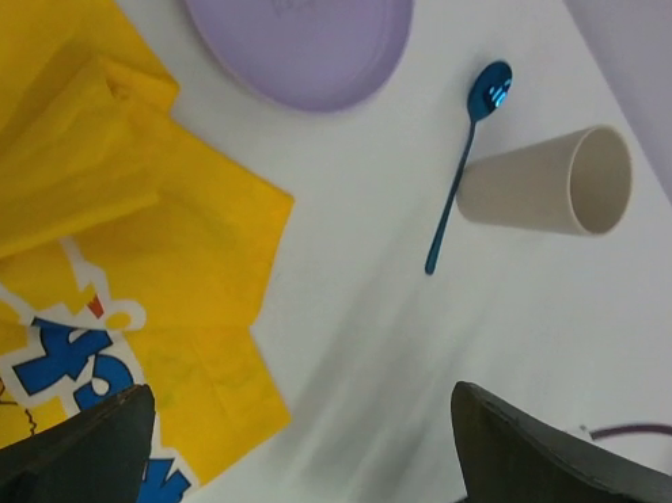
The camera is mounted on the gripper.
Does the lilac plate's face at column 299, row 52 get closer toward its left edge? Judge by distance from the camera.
Yes
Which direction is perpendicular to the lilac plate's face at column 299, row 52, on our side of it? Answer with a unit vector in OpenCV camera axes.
[0.54, 0.02, -0.84]
